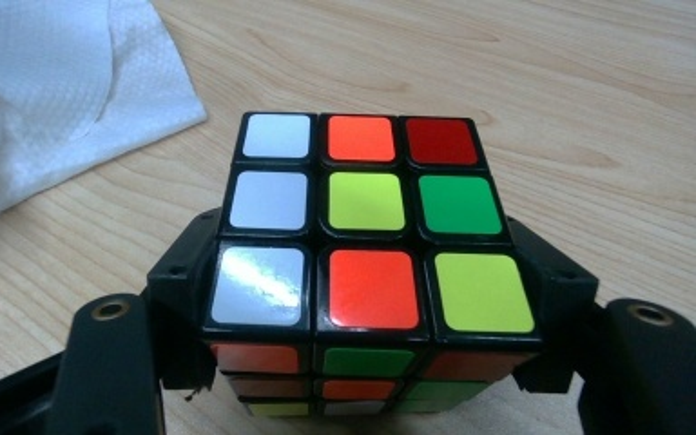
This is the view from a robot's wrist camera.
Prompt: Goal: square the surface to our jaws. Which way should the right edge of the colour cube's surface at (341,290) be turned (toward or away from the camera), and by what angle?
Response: 0°

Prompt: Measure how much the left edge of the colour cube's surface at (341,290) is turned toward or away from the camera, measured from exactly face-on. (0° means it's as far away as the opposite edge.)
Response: Toward by 5°

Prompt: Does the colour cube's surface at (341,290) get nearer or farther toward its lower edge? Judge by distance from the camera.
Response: Nearer

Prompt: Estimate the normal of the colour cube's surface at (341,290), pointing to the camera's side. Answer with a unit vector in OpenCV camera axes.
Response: [0.09, -0.56, -0.83]

